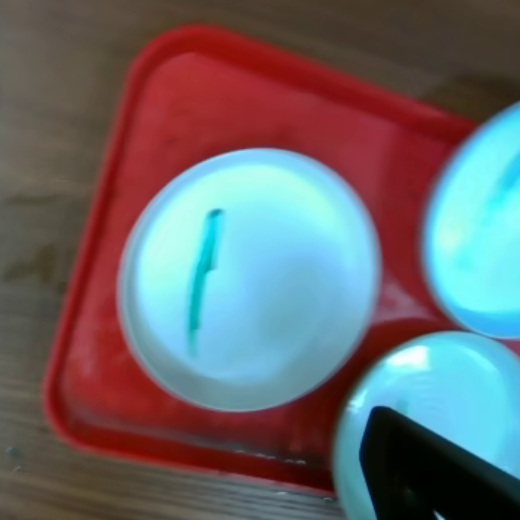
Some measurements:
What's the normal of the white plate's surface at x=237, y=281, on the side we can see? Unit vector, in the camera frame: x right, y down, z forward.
[0.39, 0.19, -0.90]
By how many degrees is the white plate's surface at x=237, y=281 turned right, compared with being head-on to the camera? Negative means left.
21
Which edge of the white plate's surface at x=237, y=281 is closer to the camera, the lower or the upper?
The upper edge
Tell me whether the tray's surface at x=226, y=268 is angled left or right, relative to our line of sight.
Right
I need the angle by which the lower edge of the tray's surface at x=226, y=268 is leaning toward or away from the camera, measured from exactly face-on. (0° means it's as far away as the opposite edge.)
Away from the camera by 12°
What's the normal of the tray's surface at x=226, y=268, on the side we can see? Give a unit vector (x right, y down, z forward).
[0.39, 0.17, -0.91]
